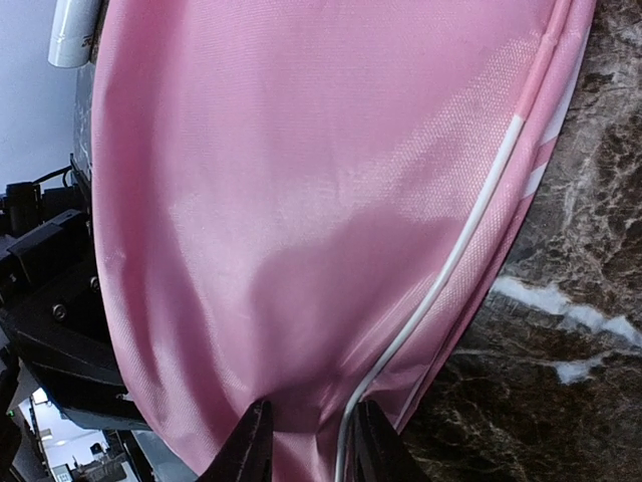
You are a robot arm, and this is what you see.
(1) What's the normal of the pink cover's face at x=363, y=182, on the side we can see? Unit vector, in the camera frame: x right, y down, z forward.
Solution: [-0.44, 0.19, -0.88]
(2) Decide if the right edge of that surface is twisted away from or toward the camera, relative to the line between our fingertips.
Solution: toward
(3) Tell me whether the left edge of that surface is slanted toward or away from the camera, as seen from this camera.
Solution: away
